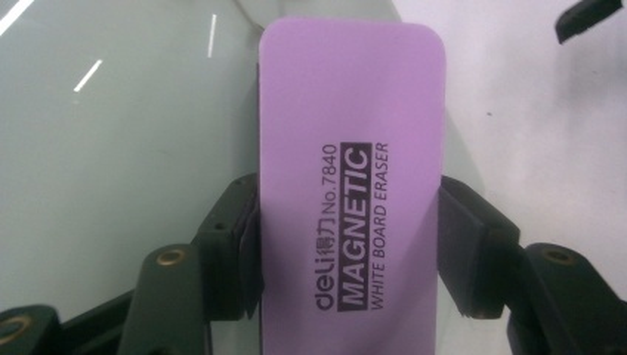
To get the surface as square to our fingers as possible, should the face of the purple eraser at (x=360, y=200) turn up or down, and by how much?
turn it 15° down
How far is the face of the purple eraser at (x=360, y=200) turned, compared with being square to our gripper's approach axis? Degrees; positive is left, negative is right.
-5
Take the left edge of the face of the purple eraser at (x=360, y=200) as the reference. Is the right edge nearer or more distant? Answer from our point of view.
more distant
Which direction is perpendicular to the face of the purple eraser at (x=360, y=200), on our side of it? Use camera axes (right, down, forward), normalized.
x=0.08, y=0.04, z=-1.00
